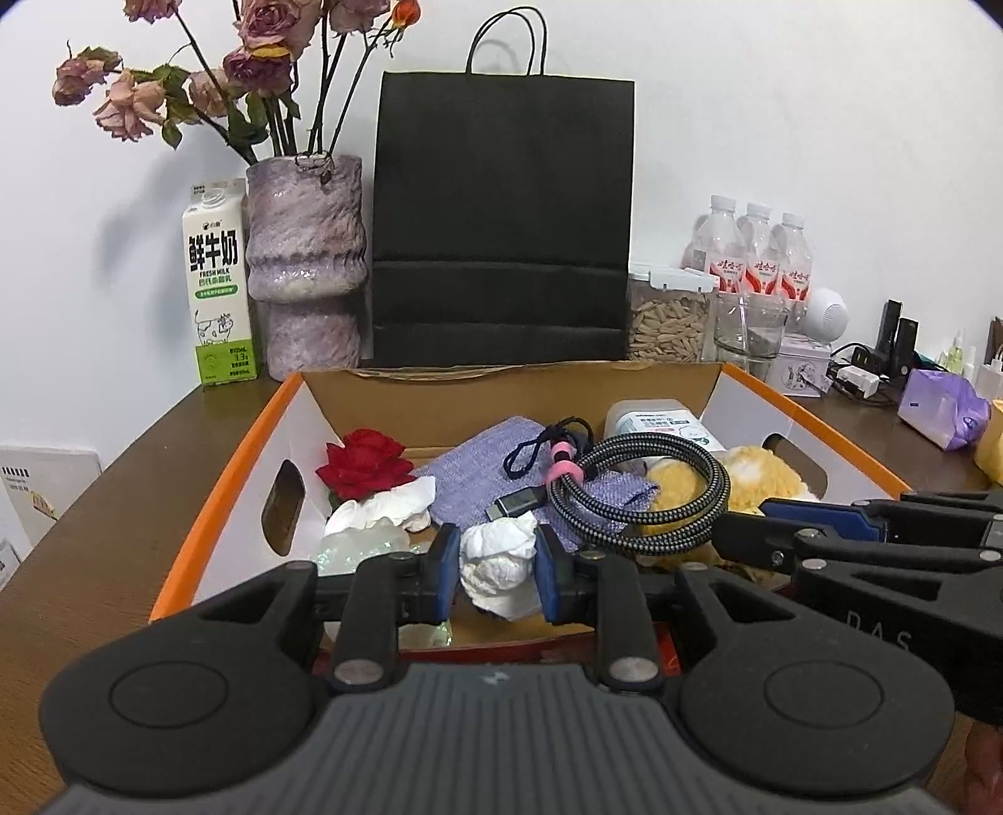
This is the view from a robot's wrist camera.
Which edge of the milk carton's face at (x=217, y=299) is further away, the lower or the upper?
lower
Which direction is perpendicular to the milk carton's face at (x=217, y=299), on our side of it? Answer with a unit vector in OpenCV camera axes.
[0.34, 0.37, -0.87]
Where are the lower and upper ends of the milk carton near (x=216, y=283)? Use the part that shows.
(x=229, y=383) and (x=210, y=182)
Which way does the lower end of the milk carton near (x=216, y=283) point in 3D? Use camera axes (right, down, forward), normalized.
[-0.01, 0.93, 0.38]
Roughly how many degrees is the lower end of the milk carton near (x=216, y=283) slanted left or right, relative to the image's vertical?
right by 5 degrees
